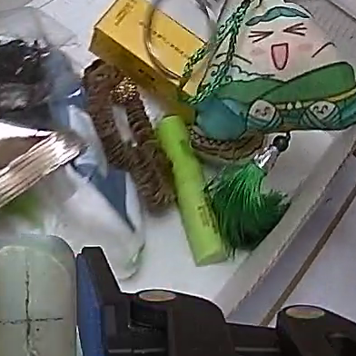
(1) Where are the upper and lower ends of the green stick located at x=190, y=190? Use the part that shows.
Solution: x=168, y=115 and x=211, y=265
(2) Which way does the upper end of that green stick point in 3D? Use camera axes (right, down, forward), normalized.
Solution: [-0.26, -0.89, 0.36]
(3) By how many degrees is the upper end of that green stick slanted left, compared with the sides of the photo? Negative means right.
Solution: 16
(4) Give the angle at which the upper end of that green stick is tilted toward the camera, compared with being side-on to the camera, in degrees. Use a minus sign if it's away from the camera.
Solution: -20
